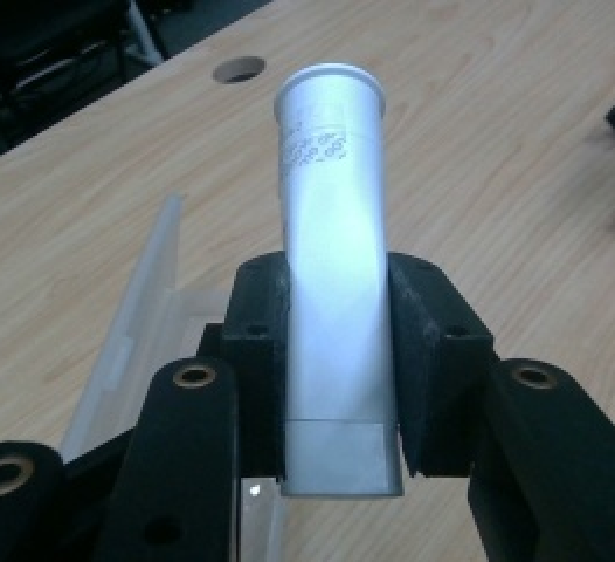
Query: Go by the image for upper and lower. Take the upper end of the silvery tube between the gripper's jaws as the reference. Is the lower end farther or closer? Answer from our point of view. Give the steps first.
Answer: Ends: lower (x=341, y=495); upper (x=329, y=63)
Axis, upper to lower (right, down, forward): x=0.00, y=0.93, z=-0.38
Result: Closer.
